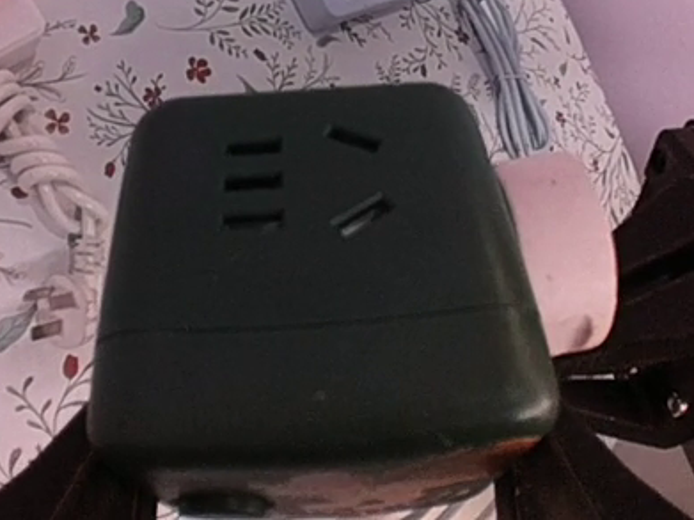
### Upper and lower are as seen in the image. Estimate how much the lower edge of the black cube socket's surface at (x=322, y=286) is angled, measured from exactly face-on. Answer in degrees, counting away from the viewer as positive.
-28

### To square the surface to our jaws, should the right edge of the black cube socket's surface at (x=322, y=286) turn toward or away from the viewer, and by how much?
turn it 1° away from the viewer

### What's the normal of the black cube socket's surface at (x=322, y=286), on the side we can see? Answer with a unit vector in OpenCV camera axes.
[0.02, -0.51, -0.86]

